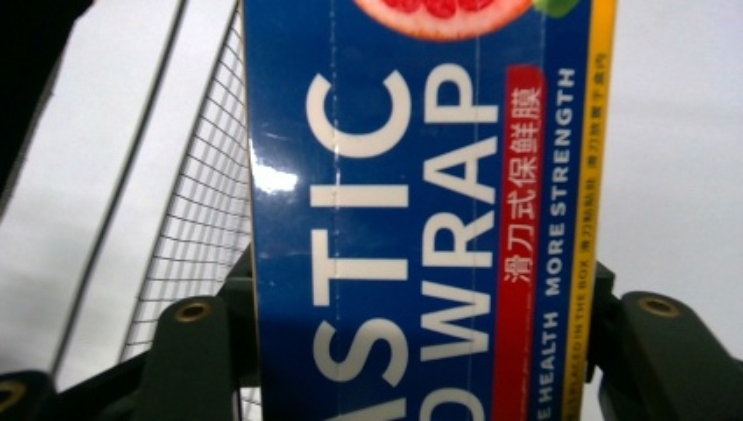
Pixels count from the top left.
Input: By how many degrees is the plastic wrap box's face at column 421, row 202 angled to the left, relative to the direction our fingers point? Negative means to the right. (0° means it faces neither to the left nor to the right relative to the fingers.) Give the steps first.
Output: Normal (right, down, forward): (-0.02, 0.15, -0.99)
Fingers: (-0.01, -0.31, 0.95)
Result: 2
